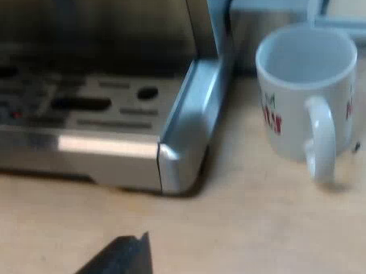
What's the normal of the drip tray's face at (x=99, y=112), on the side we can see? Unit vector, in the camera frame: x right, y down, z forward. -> [-0.19, -0.68, -0.71]
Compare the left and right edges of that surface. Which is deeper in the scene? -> left
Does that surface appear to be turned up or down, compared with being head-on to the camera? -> up
